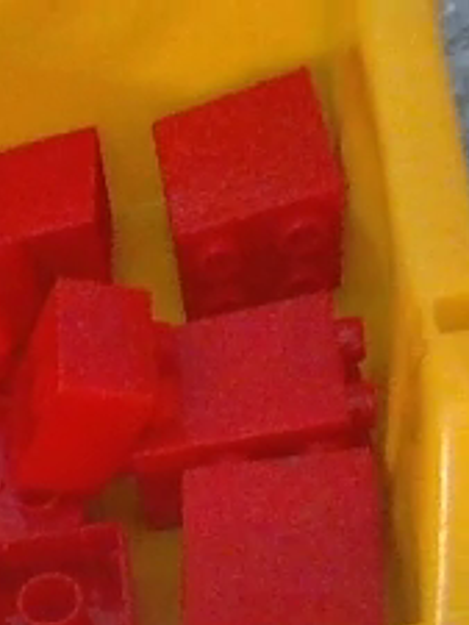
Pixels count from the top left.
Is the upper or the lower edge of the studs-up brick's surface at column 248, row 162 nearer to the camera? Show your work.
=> Normal (right, down, forward): (-0.13, -0.62, -0.78)
Result: Lower.
